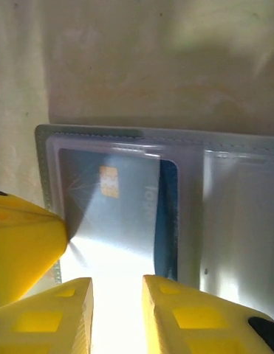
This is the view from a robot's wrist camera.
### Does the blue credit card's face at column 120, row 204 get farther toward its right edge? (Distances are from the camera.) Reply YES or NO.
NO

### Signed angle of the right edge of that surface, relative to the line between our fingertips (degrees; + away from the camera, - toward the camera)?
-40

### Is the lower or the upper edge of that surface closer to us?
The upper edge.

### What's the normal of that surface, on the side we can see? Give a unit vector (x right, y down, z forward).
x=-0.58, y=0.27, z=-0.77

